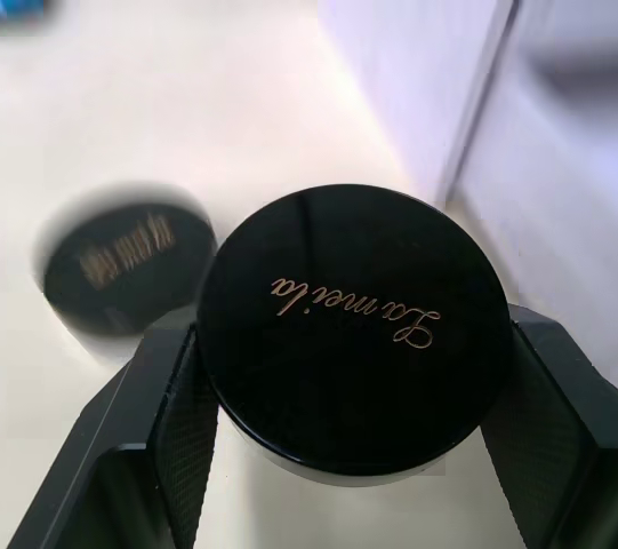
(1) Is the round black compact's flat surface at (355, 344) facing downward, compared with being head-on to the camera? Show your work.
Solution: Normal (right, down, forward): (0.01, -0.44, -0.90)
Result: No.
